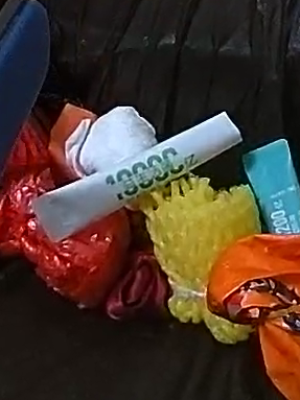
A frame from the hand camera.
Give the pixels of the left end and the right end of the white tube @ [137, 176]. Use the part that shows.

[37, 223] and [234, 124]

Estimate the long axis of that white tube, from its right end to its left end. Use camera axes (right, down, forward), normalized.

[-0.87, 0.49, -0.04]

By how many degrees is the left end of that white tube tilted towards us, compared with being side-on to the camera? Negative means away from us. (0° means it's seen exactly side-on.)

2

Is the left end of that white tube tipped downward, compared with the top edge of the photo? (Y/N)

Y

